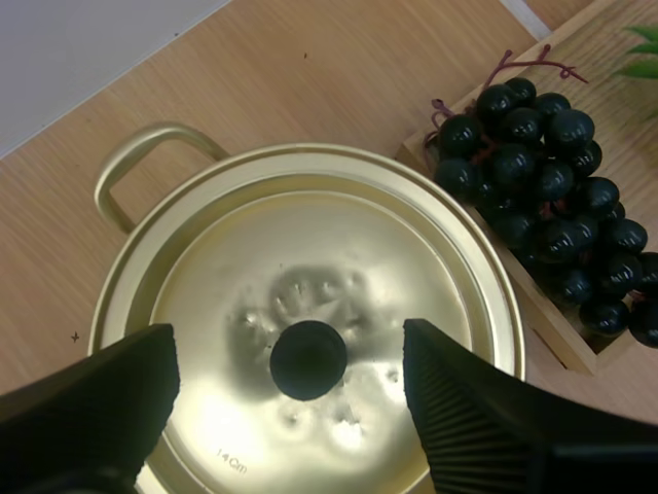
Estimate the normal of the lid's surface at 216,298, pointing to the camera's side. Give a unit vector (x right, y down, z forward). x=-0.04, y=-0.15, z=-0.99
